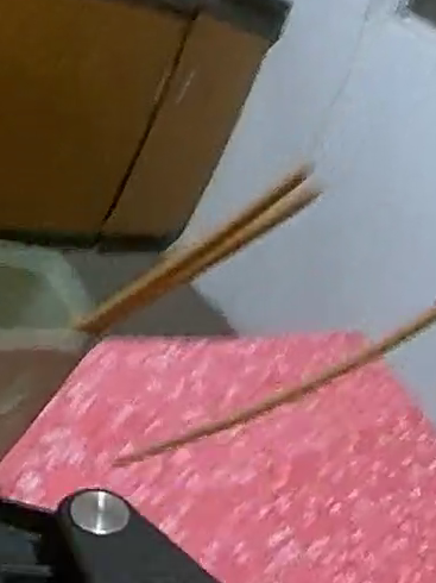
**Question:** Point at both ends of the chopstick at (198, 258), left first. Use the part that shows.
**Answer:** (74, 331) and (315, 177)

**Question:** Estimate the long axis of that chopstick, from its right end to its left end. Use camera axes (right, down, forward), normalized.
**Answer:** (-0.87, 0.48, 0.11)

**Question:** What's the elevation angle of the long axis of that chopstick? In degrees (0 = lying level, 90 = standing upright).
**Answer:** 59°.

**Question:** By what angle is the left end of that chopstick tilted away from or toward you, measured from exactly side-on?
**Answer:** 7° away from me.

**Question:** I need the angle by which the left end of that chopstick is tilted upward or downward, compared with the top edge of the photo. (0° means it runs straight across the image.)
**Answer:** 33° downward.

